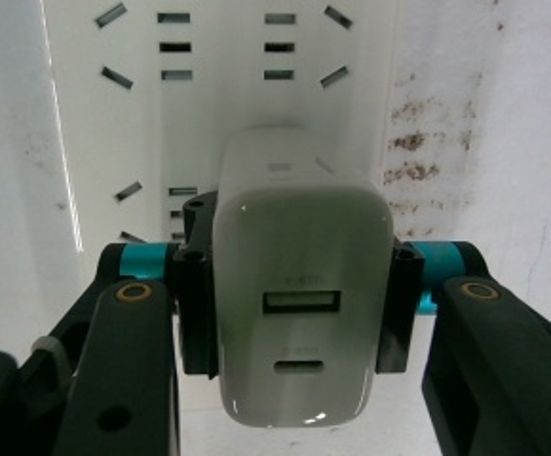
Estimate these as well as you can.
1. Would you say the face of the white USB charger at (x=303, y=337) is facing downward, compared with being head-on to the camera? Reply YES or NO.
YES
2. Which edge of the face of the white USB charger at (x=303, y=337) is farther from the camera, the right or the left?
Right
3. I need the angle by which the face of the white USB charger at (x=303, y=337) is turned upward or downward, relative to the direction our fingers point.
Down by 3°
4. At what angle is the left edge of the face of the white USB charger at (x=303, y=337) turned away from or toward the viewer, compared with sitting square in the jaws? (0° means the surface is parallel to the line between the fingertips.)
Toward by 2°
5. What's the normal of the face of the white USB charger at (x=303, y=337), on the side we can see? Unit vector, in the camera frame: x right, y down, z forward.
x=0.11, y=0.36, z=-0.93
